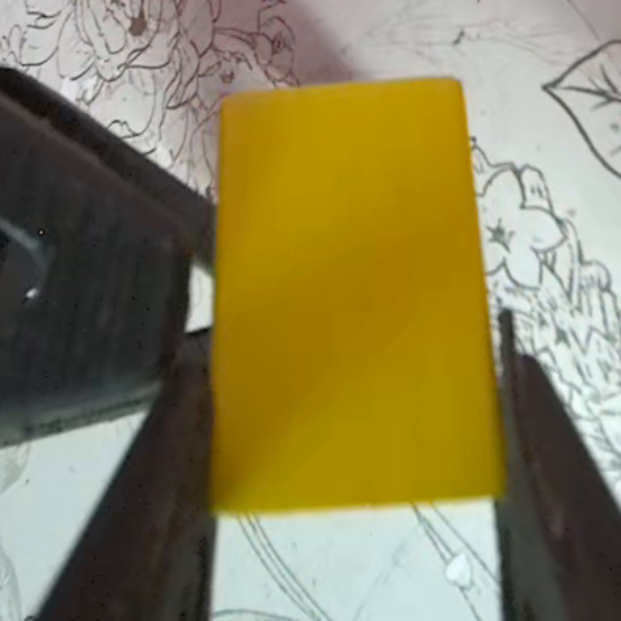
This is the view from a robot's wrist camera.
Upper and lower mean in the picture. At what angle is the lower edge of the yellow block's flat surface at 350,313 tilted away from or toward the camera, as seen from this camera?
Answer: 10° toward the camera
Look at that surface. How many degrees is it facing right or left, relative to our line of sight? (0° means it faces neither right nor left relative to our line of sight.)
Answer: 6° left
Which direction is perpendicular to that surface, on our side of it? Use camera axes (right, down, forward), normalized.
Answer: [-0.14, -0.18, -0.97]
